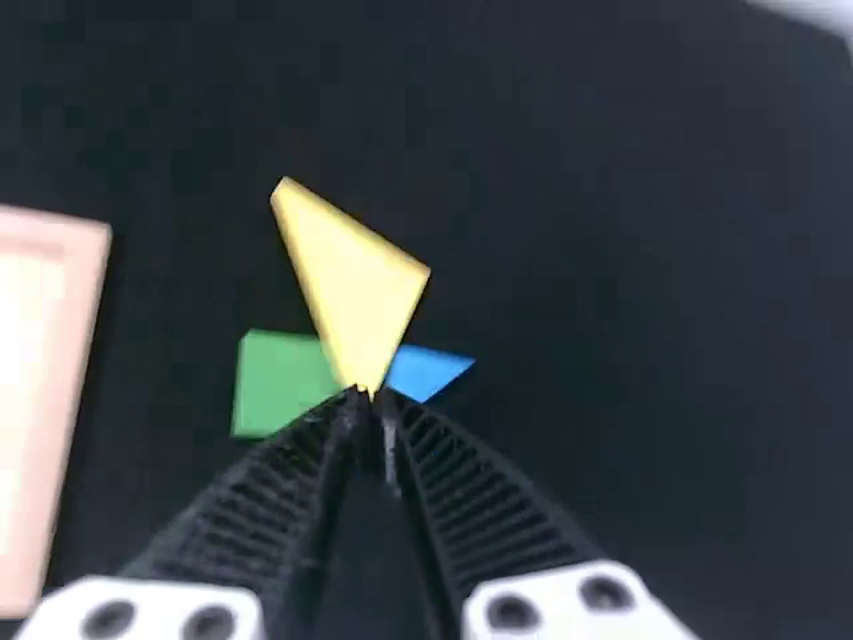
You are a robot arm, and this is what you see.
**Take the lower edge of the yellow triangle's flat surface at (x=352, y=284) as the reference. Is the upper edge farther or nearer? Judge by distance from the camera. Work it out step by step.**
Normal (right, down, forward): (0.37, -0.30, -0.88)
Result: farther

